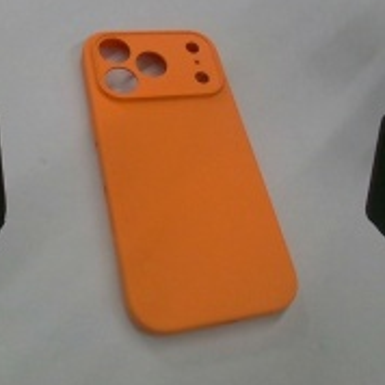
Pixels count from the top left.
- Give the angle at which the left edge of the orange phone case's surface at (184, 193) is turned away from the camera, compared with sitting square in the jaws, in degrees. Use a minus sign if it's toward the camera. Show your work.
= Normal (right, down, forward): x=0.30, y=-0.39, z=-0.87
Line between the fingertips: x=0.99, y=-0.01, z=0.11
Result: -12
